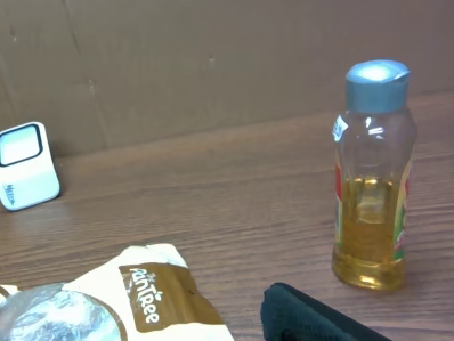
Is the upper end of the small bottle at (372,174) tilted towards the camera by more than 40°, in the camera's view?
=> no
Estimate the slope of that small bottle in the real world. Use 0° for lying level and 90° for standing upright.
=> 84°
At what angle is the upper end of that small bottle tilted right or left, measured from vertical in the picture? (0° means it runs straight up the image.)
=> right by 3°
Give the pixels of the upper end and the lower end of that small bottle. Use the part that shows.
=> (377,60) and (366,287)
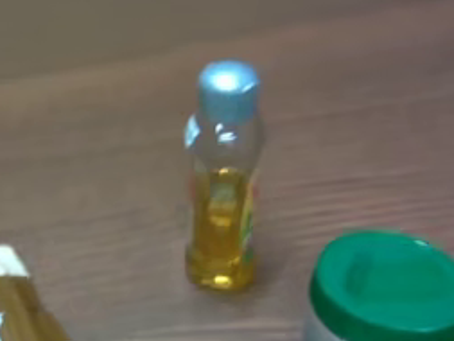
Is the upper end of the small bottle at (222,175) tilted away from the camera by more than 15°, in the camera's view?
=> no
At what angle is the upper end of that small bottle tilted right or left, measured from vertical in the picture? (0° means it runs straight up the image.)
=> right by 3°
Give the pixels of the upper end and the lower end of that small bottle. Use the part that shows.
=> (227,61) and (217,289)
